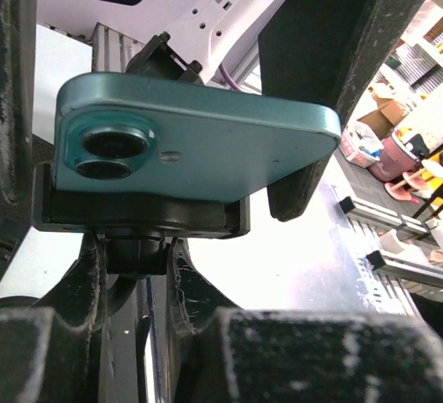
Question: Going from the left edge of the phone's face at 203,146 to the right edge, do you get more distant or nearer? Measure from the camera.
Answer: more distant

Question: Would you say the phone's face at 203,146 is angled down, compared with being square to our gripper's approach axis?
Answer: yes

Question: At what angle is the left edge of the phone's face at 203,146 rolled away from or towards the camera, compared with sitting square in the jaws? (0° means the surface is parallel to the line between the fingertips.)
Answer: 3 deg towards

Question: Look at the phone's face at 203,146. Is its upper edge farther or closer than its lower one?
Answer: closer

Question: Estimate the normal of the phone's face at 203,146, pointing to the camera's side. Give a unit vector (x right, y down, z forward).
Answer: [0.12, 0.93, -0.35]

